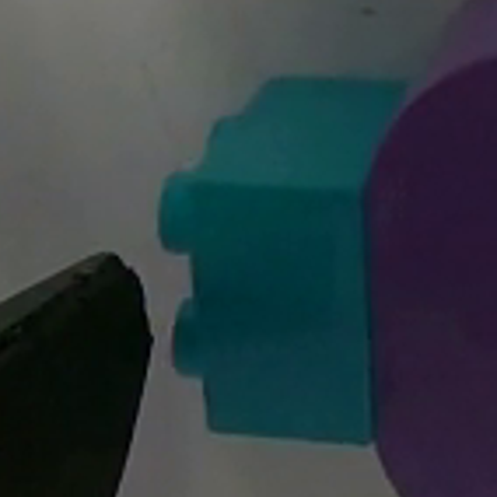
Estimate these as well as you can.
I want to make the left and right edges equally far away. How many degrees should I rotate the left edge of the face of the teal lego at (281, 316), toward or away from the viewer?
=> Turn it 21° toward the viewer
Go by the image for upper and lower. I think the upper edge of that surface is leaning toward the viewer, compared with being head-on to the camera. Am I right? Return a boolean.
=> True
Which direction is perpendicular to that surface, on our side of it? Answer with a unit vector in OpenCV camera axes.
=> [-0.35, 0.42, -0.84]
